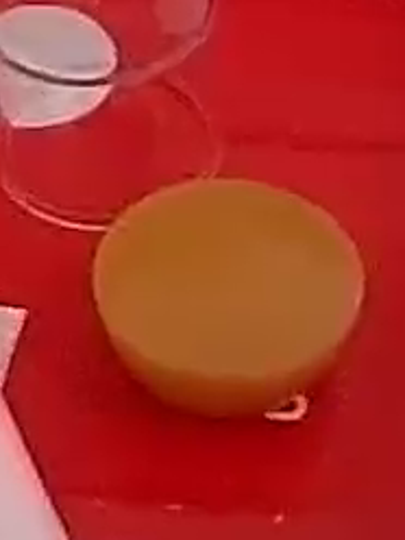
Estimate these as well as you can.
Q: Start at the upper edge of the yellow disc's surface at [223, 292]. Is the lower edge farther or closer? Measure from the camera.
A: closer
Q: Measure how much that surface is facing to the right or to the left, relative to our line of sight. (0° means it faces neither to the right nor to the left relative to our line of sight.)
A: 3° to the right
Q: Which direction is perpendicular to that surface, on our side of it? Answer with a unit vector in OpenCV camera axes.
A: [0.03, -0.64, -0.77]
